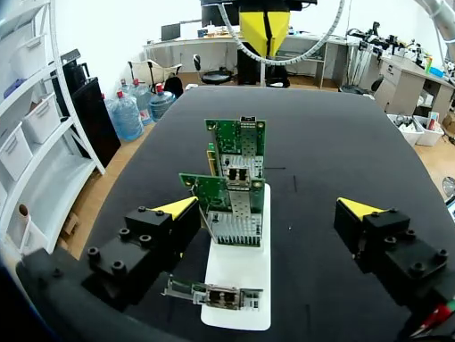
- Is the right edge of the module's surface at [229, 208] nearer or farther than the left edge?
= nearer
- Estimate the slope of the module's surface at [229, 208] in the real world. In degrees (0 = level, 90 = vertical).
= 88°
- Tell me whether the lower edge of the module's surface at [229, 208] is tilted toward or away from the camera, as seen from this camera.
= away from the camera
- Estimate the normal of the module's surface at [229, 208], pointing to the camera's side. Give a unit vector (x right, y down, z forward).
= (-0.18, 0.72, -0.67)
